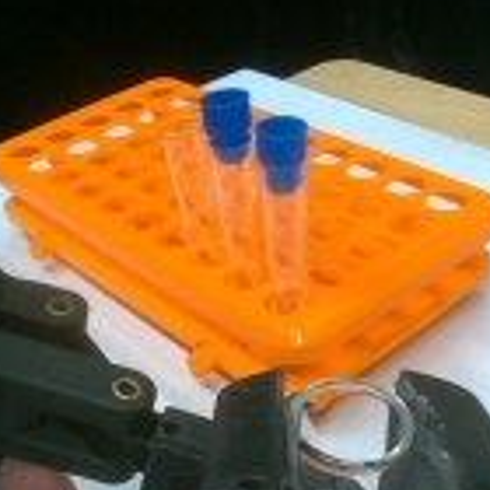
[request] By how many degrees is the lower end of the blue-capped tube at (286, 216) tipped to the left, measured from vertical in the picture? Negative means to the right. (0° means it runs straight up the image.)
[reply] -4
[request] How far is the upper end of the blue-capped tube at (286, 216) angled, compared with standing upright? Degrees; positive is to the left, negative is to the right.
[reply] -2
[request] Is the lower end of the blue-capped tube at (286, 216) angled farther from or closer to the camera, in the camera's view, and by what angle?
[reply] 32° farther.
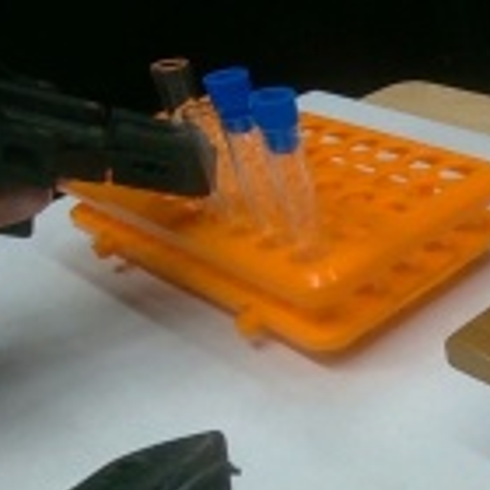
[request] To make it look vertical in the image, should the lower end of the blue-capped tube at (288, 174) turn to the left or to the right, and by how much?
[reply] Turn it 11° left.
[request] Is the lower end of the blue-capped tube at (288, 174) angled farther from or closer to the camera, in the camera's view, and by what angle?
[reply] 27° farther.
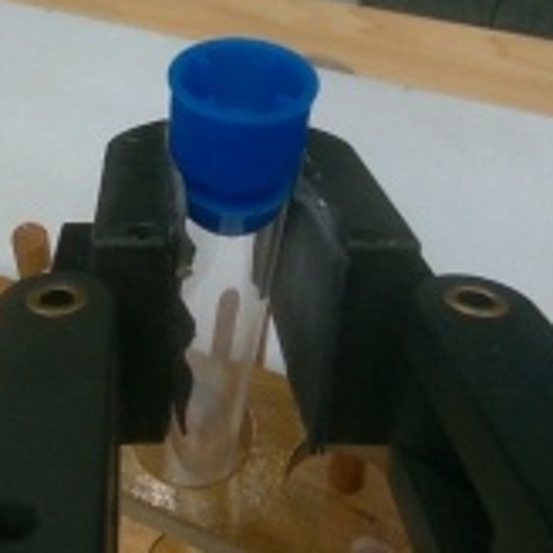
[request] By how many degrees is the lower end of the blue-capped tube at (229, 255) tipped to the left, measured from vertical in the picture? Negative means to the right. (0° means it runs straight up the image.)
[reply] 4
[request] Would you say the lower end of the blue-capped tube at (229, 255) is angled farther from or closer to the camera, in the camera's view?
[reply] Farther.
